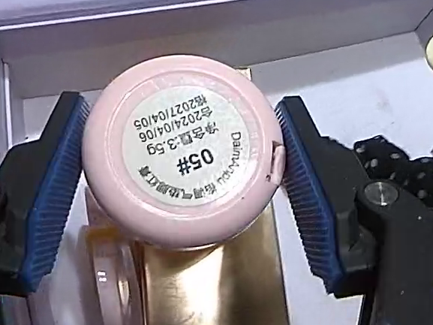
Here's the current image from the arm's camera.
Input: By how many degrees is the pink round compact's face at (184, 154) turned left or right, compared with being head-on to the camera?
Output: 5 degrees right.
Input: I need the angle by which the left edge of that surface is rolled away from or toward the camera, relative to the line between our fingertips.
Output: 3 degrees toward the camera.
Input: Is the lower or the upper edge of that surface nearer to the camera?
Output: The lower edge.
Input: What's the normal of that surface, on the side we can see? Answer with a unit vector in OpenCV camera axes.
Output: (0.15, -0.24, -0.96)
